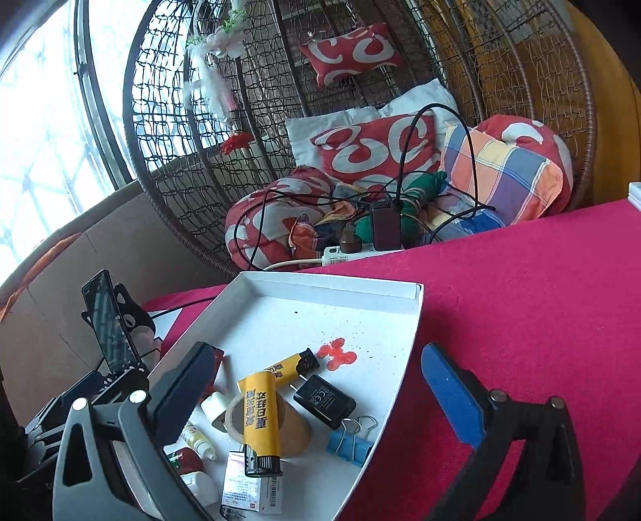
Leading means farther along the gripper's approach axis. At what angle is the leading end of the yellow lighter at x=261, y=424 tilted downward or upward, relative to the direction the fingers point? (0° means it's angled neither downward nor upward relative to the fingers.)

19° up

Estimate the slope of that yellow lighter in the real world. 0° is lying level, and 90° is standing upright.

0°

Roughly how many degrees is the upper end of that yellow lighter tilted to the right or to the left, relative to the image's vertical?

0°

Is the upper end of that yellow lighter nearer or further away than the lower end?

Further away

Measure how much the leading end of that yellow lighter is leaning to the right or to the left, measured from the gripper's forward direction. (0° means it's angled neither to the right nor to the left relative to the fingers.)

7° left

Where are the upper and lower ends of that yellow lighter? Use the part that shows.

x=262, y=370 and x=262, y=477

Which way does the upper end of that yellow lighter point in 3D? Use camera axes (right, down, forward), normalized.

[-0.12, -0.52, 0.85]

